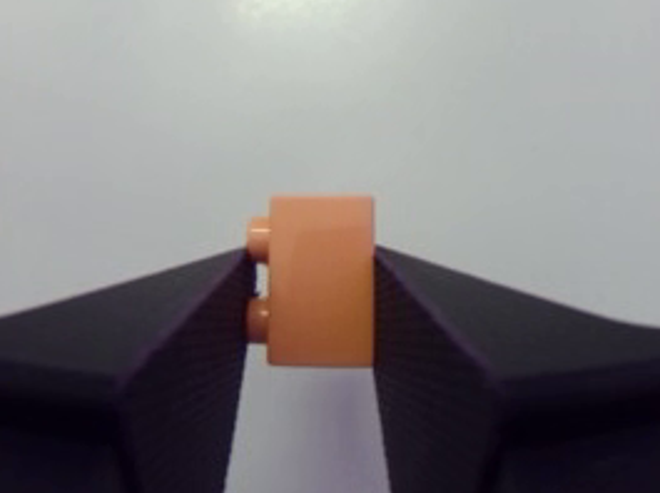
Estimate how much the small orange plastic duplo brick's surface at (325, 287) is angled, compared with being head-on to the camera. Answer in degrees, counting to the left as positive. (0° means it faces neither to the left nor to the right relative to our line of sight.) 0
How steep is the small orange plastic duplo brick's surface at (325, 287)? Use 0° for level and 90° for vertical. 5°.
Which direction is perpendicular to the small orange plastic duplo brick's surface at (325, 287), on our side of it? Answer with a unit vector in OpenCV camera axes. x=0.02, y=-0.07, z=-1.00
